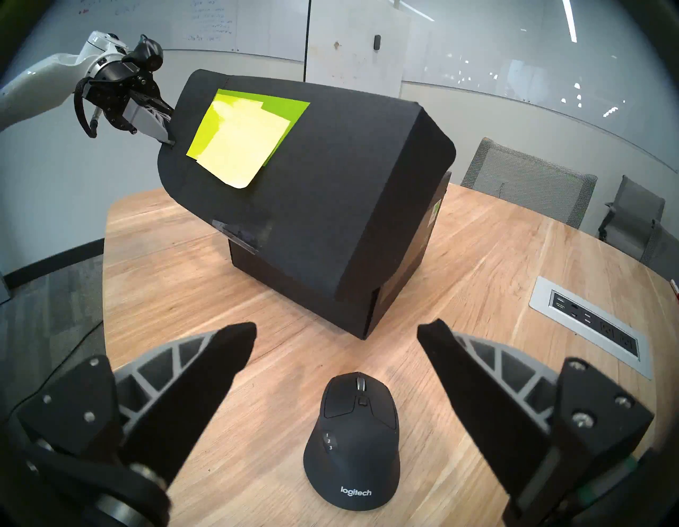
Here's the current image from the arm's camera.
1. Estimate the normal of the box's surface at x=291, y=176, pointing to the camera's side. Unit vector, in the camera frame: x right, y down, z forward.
(-0.43, -0.02, -0.90)
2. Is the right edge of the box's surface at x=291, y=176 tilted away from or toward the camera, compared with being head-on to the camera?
toward the camera
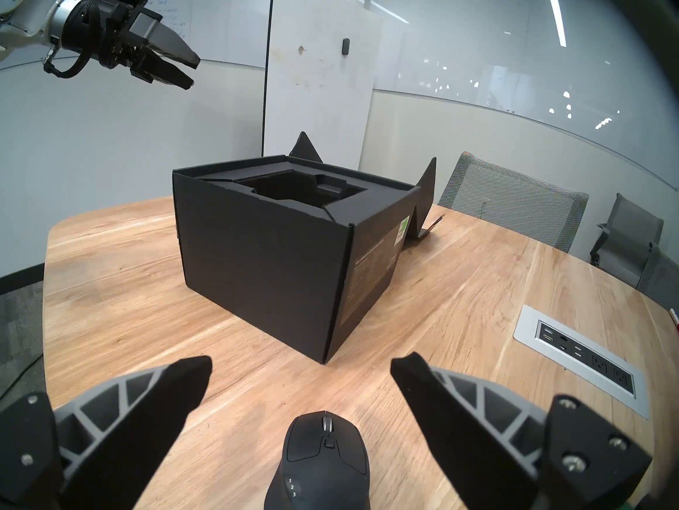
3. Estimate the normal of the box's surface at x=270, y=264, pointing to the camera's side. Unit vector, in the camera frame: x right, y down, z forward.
(-0.45, 0.34, -0.83)
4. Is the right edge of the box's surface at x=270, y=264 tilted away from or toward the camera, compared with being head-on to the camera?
toward the camera
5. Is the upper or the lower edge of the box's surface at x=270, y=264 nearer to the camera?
the upper edge
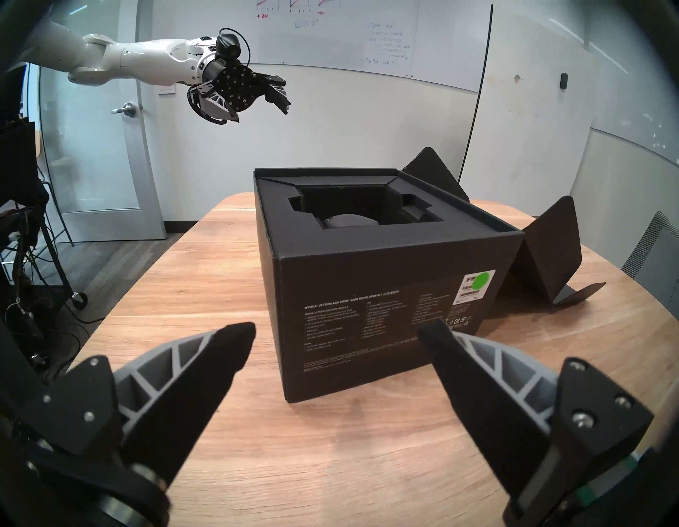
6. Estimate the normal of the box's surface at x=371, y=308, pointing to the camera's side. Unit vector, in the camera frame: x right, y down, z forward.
(0.33, 0.52, -0.79)
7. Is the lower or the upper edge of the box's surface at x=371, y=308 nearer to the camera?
the upper edge
